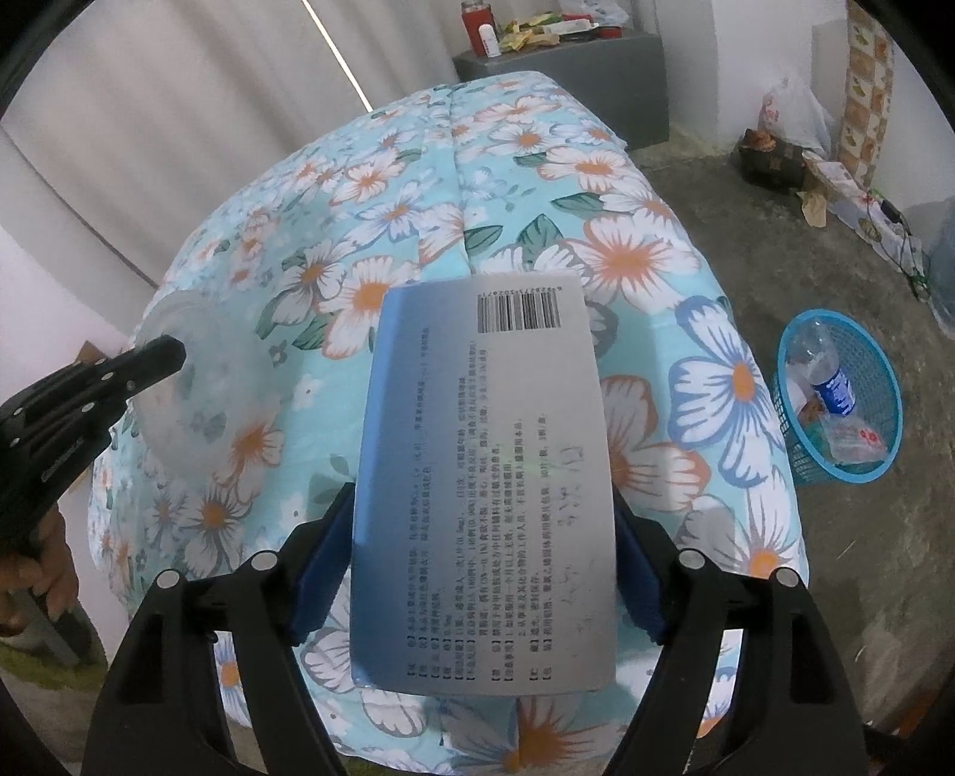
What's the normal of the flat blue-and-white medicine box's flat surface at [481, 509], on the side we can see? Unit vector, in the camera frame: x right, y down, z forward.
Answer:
(-0.16, -0.47, -0.87)
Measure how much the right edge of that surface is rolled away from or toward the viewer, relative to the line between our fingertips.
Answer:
10° toward the viewer.
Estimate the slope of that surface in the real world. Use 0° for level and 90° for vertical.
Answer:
6°.
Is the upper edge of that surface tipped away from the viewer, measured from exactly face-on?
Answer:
Yep.
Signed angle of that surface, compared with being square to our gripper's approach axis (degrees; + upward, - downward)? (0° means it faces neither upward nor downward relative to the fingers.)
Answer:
42
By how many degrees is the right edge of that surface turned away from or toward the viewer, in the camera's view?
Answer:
8° toward the viewer.
